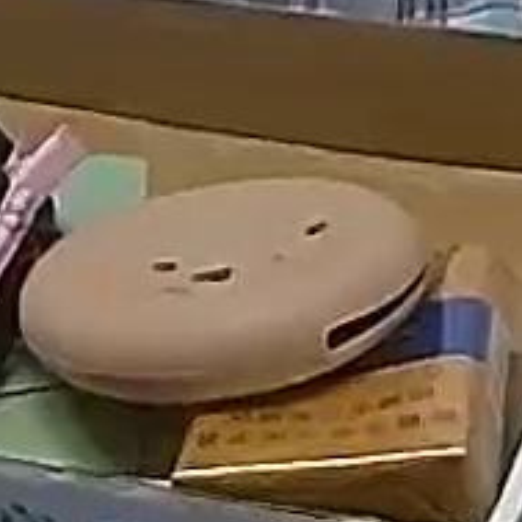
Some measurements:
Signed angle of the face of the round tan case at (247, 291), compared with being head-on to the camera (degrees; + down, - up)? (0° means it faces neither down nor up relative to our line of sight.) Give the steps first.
Normal (right, down, forward): (-0.18, -0.88, -0.44)
Result: -63
